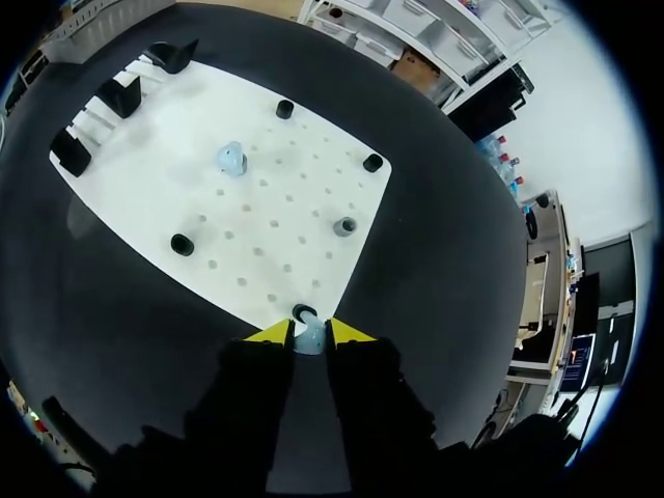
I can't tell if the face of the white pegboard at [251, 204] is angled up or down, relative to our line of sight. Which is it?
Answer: up
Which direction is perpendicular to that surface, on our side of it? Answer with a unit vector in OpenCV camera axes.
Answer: (0.39, -0.15, -0.91)
